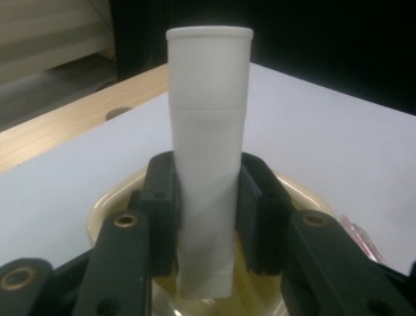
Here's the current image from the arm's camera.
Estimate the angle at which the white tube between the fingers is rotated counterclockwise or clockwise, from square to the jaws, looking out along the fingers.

0 deg.

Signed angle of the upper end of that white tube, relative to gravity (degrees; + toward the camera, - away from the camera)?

-24

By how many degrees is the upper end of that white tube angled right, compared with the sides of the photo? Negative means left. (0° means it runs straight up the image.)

2

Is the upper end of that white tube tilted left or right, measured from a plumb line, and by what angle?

7 deg left.

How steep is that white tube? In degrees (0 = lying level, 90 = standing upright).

65 deg.

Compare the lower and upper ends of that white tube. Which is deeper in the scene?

The lower end.

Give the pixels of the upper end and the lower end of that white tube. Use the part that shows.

(212, 26) and (204, 299)

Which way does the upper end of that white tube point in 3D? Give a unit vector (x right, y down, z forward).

x=0.03, y=-0.96, z=-0.28

